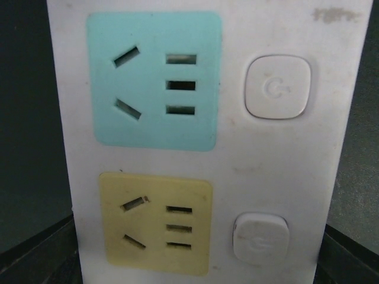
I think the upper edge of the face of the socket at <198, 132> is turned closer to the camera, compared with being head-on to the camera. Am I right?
yes

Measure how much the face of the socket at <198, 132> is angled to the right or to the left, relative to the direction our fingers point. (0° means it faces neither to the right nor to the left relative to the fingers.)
left by 7°

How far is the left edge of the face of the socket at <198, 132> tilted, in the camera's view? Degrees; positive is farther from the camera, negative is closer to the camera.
6

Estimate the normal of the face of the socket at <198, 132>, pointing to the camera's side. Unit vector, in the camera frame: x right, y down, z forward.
(-0.13, 0.24, -0.96)

